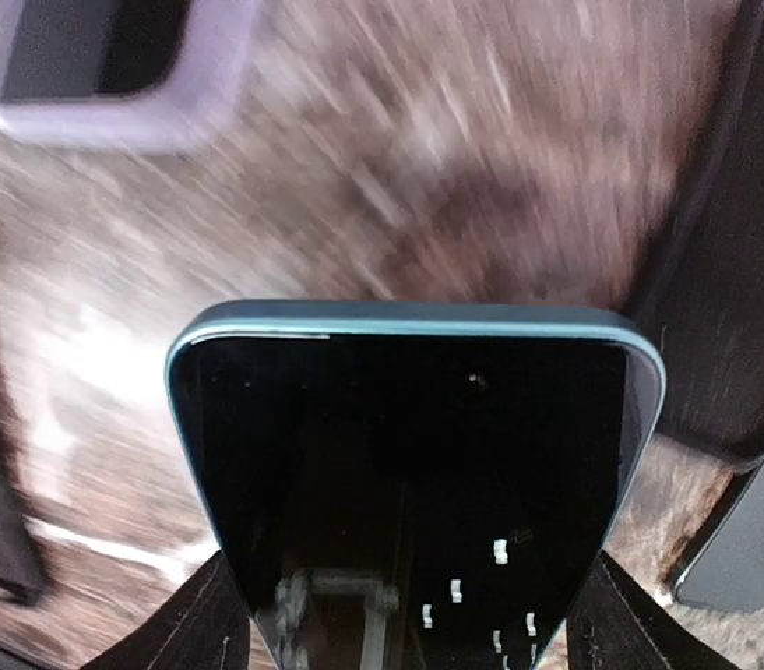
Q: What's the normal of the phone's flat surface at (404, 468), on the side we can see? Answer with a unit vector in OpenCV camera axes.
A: x=-0.05, y=0.43, z=-0.90
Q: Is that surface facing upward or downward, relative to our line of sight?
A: down
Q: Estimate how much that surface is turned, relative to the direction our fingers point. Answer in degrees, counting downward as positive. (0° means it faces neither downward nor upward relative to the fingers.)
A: 0
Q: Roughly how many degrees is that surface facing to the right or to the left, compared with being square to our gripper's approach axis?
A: 0 degrees
